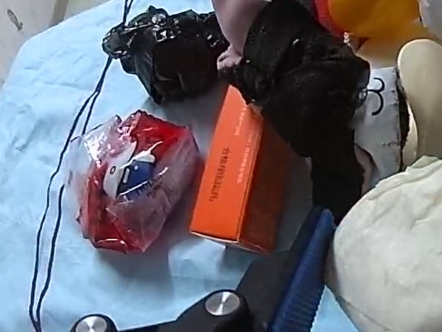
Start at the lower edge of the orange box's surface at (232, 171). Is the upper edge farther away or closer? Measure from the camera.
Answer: Farther away
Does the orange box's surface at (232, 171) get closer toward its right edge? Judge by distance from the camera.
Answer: Yes
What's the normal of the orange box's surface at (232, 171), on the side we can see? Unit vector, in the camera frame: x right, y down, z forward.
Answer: x=-0.56, y=-0.36, z=-0.74
